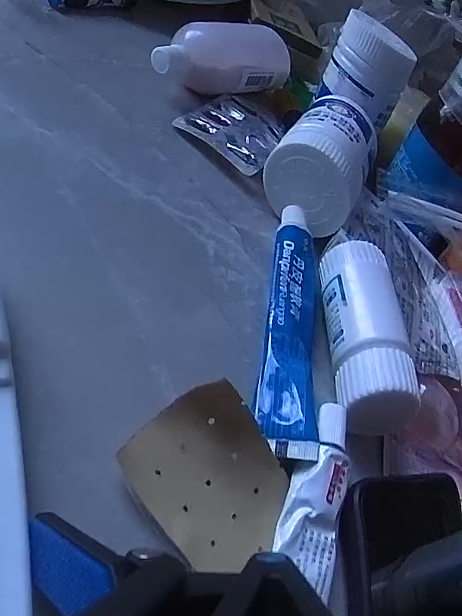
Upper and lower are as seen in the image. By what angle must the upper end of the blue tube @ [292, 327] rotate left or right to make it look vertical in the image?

Turn it left by 4°.

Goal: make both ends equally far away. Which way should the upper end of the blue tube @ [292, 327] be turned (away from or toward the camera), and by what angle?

Turn it toward the camera by 40°.

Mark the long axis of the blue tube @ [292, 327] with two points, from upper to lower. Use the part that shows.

[294, 206] and [277, 447]

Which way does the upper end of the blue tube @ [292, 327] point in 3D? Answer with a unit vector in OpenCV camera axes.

x=0.13, y=-0.76, z=0.63

